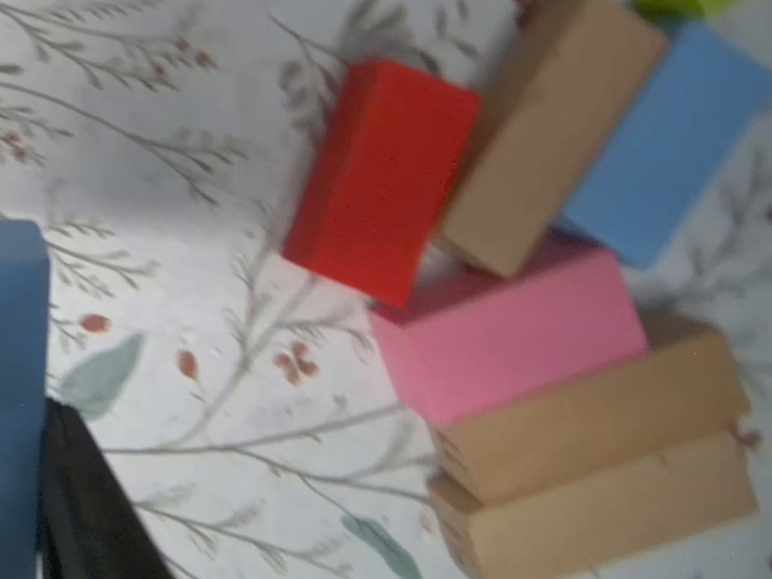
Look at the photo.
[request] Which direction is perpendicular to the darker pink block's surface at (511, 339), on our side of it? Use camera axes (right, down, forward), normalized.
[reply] x=0.56, y=0.25, z=-0.79
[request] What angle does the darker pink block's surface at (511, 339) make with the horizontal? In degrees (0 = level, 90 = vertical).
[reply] 1°.
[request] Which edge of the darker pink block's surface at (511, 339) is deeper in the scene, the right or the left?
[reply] The right edge.
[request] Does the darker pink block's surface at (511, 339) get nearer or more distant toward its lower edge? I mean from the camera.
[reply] More distant.
